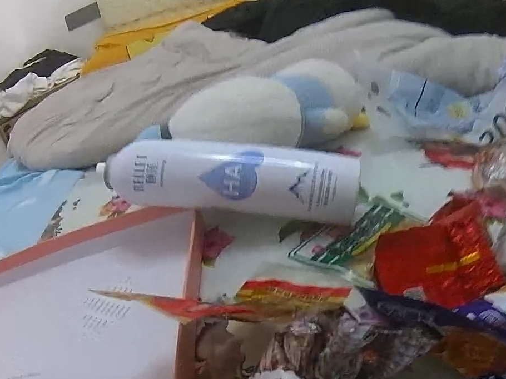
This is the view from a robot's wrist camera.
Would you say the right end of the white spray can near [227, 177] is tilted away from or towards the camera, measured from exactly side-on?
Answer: towards the camera
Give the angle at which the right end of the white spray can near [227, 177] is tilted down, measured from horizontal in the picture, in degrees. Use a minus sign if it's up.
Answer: 5
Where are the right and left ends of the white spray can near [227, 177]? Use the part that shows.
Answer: [357, 194] and [98, 171]
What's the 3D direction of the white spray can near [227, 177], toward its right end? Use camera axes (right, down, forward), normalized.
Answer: x=0.98, y=0.13, z=-0.15
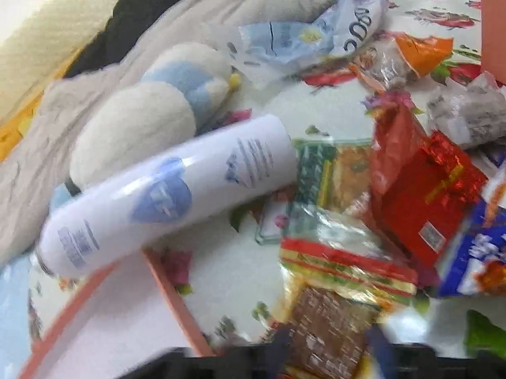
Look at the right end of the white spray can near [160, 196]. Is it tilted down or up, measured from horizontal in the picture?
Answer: up
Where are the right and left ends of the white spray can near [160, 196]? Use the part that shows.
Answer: [292, 143] and [39, 265]
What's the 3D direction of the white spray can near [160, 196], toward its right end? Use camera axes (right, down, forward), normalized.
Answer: x=0.92, y=-0.36, z=0.14
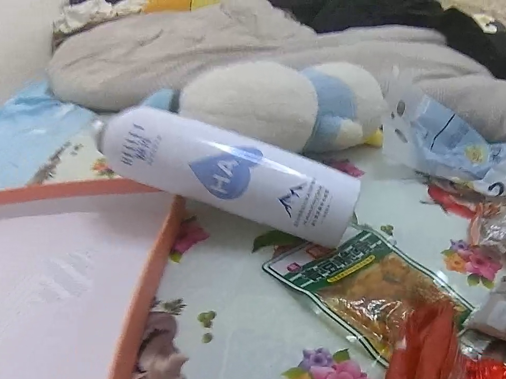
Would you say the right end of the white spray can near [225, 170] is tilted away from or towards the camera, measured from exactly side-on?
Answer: towards the camera
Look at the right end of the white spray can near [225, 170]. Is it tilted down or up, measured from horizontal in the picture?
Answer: down
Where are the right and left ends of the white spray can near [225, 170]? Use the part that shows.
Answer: [351, 218] and [100, 131]
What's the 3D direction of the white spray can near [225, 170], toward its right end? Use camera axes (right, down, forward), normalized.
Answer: x=0.92, y=0.36, z=-0.14
